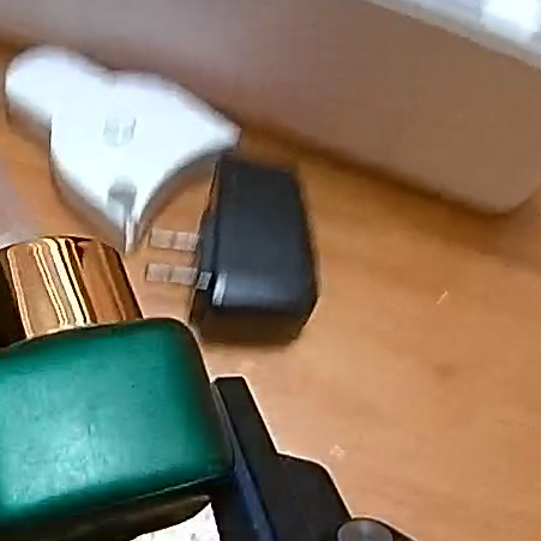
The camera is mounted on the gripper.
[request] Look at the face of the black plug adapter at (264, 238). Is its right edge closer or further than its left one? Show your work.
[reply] Normal (right, down, forward): (0.19, -0.50, -0.85)
Result: further
